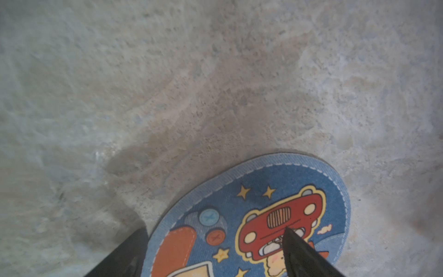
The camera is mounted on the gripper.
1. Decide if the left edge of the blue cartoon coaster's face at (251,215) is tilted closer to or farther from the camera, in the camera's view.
closer
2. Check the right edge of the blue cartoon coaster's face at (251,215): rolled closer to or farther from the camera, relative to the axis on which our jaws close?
farther
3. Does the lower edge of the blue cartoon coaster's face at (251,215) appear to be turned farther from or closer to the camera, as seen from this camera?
farther
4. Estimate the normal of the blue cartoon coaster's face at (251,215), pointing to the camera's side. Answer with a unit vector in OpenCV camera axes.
x=0.26, y=0.29, z=-0.92
